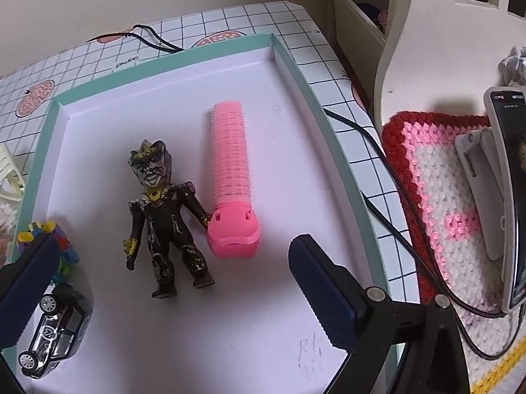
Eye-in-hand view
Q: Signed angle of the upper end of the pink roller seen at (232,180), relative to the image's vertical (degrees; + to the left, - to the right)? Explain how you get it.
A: Ends: upper (226,101); lower (235,258)
Result: 3
